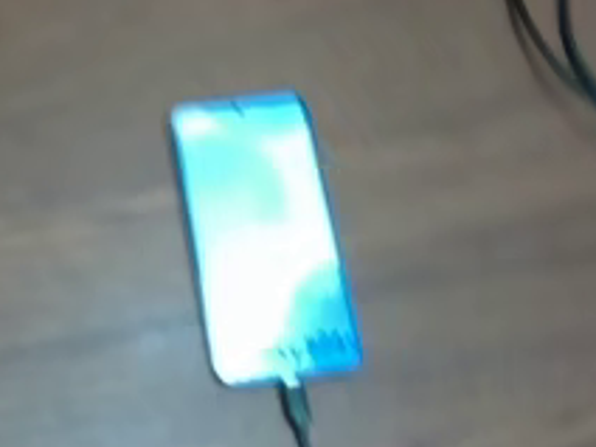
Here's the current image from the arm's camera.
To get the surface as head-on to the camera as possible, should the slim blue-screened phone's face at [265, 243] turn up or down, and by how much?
Turn it 20 deg down.
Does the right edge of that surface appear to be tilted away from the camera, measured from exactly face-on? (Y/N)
Y
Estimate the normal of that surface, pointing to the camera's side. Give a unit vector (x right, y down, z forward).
(0.24, -0.36, -0.90)
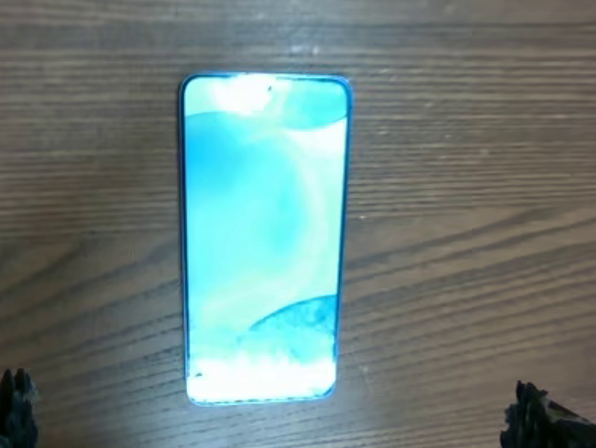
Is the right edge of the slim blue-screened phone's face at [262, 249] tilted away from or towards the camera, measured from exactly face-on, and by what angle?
7 deg away.
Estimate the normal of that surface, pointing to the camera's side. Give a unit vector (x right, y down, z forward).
(0.19, 0.22, -0.96)
